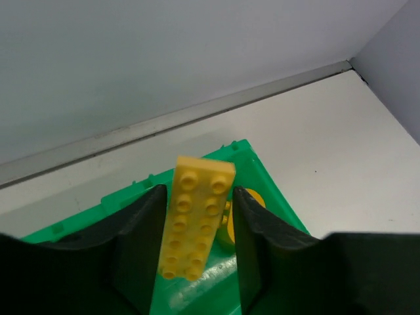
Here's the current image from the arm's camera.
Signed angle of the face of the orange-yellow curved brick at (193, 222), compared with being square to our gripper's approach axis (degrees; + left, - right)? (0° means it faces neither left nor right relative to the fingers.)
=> -4
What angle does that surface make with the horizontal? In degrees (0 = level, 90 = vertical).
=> 54°
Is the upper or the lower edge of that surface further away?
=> the lower edge
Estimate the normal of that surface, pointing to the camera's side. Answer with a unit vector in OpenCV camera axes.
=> [0.07, 0.43, -0.90]
